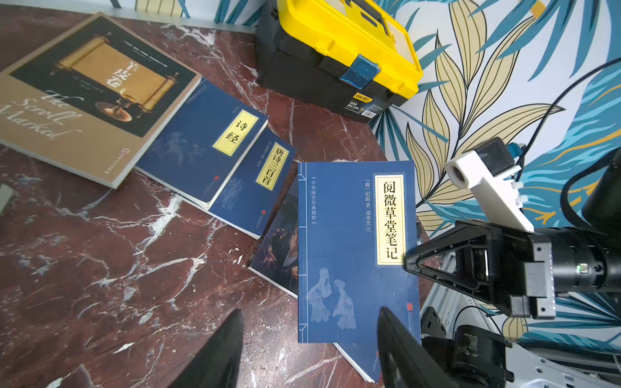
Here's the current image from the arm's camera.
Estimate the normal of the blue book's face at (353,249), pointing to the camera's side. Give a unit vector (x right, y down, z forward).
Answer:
x=-0.03, y=-0.07, z=-1.00
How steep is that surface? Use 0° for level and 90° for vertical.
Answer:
41°.
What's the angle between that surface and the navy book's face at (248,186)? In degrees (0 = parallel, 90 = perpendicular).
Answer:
38°.
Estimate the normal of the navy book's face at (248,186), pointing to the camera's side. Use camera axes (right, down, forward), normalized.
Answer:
x=0.47, y=-0.41, z=-0.78
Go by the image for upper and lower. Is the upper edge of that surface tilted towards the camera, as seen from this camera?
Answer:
No.
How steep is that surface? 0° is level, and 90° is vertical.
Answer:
6°.
